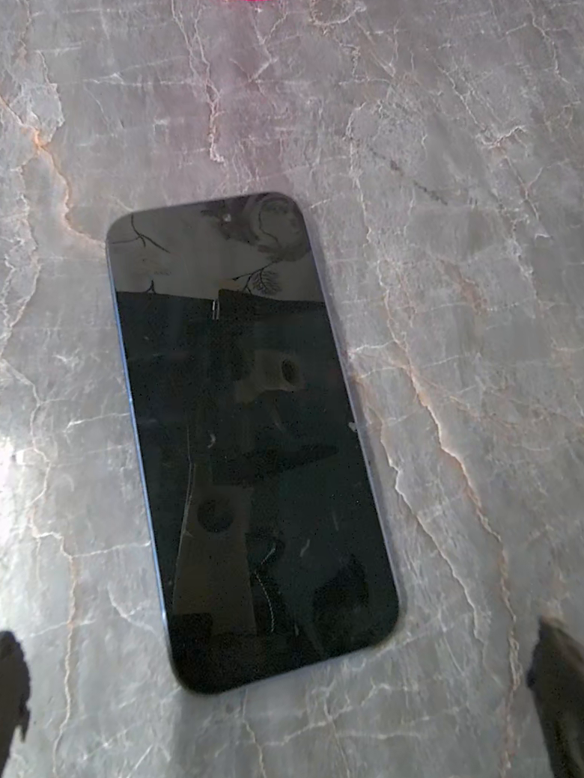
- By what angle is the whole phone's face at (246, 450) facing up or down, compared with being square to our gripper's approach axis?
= 44 degrees up
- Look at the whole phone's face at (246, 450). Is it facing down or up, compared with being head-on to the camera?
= up
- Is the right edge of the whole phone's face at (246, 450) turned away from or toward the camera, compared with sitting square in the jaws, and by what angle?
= 7 degrees away
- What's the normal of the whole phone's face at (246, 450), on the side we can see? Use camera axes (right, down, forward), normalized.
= x=0.16, y=-0.27, z=-0.95
